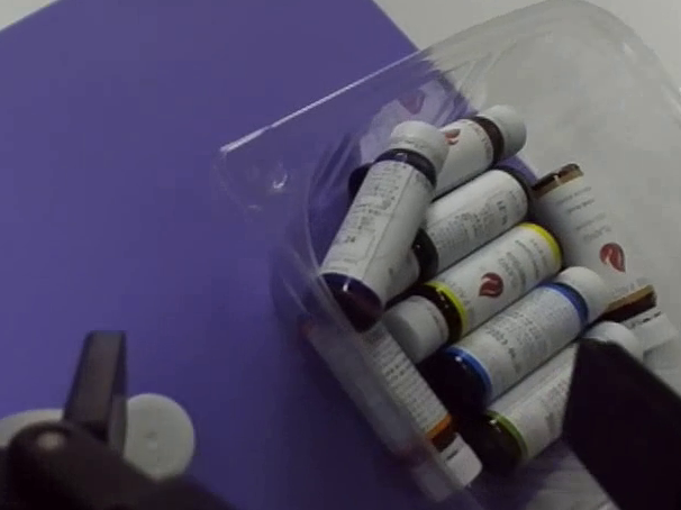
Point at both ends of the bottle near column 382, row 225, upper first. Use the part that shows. column 427, row 123 and column 338, row 322
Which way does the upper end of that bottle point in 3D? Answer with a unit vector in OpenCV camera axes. x=0.35, y=-0.78, z=0.51
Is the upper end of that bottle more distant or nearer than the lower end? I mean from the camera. More distant
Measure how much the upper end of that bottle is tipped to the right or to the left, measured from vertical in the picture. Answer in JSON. {"direction": "right", "degrees": 24}
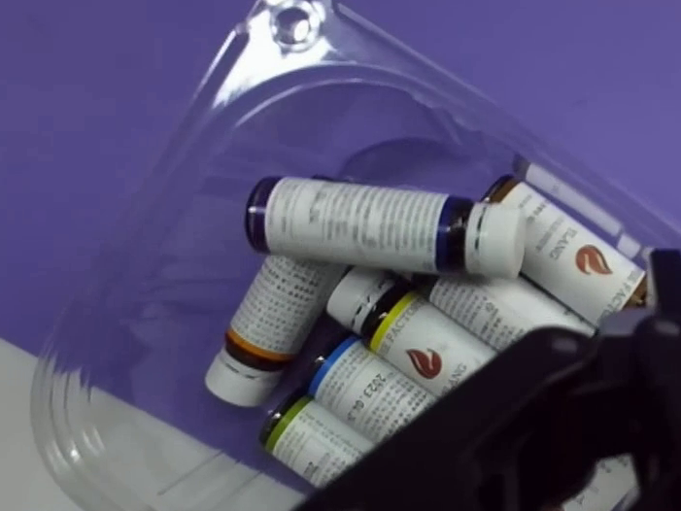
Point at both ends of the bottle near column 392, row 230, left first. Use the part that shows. column 245, row 215 and column 525, row 242
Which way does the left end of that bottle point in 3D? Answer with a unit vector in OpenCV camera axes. x=-0.92, y=-0.11, z=0.38
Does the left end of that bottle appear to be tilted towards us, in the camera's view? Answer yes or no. No
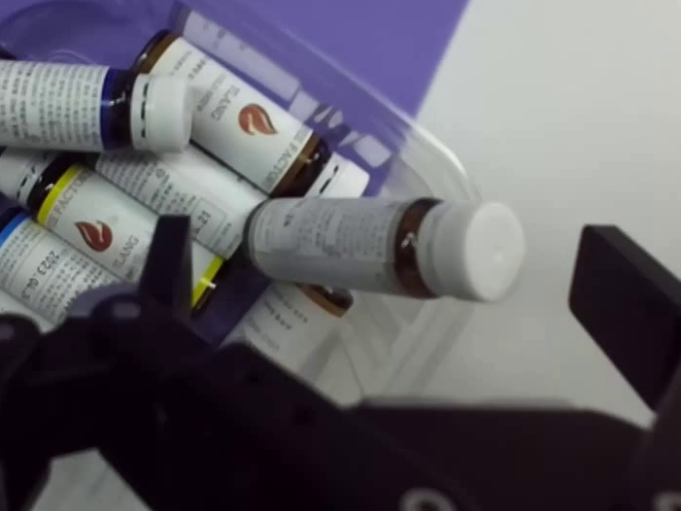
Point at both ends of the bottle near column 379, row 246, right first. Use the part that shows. column 523, row 258 and column 245, row 235
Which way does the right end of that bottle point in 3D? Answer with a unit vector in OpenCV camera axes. x=0.77, y=0.07, z=-0.64
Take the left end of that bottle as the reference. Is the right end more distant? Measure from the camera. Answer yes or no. No
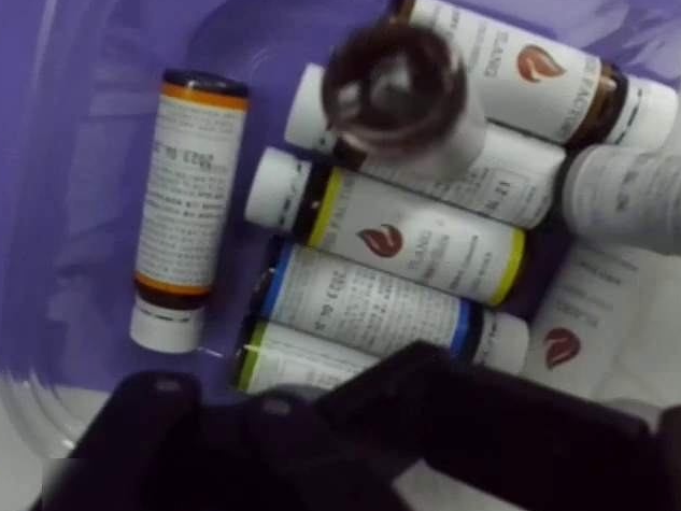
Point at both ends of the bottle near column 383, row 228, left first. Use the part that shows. column 253, row 181 and column 517, row 277
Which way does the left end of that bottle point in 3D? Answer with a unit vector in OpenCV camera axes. x=-0.94, y=-0.34, z=-0.04
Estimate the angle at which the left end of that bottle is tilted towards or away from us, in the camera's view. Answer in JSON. {"direction": "towards", "degrees": 4}
